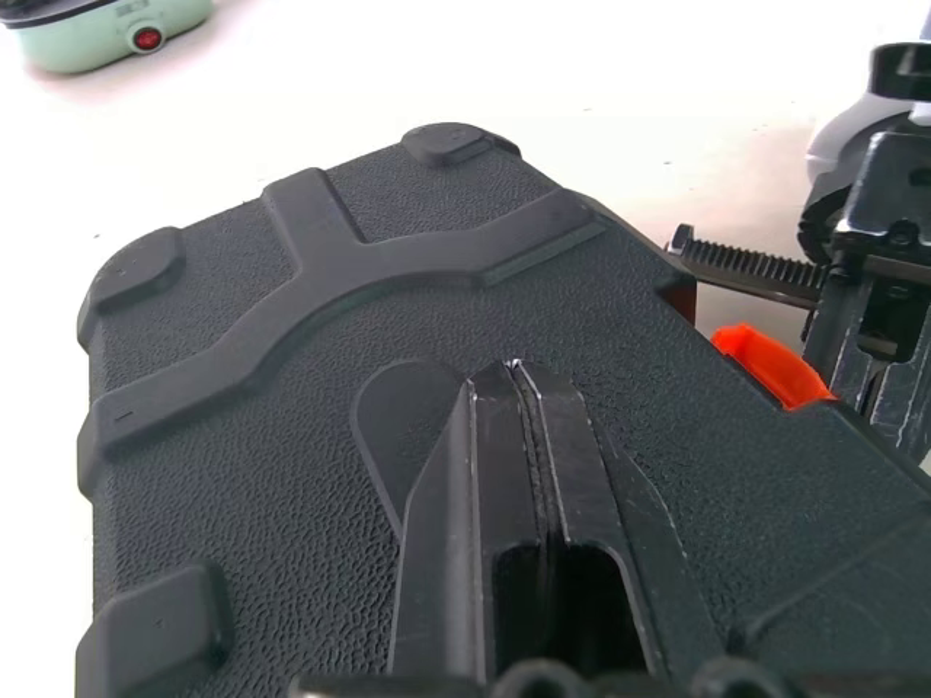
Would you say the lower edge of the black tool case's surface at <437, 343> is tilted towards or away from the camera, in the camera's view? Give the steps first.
Normal (right, down, forward): [-0.16, -0.62, -0.77]
Result: towards
